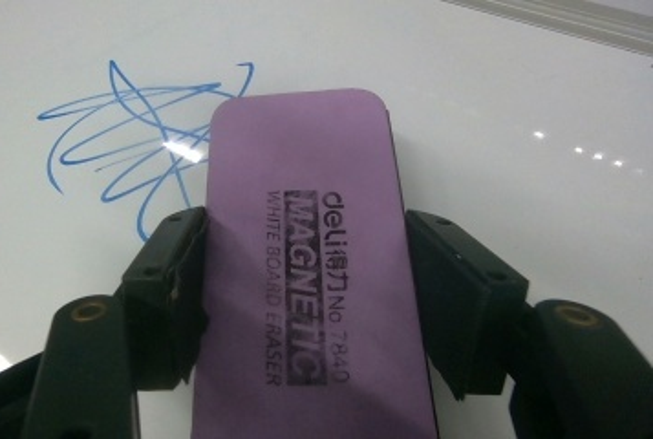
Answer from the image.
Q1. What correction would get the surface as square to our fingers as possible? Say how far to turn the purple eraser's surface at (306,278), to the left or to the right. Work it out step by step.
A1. Normal (right, down, forward): (0.05, -0.33, -0.94)
Fingers: (-0.15, -0.31, 0.94)
Result: Turn it to the right by 7°

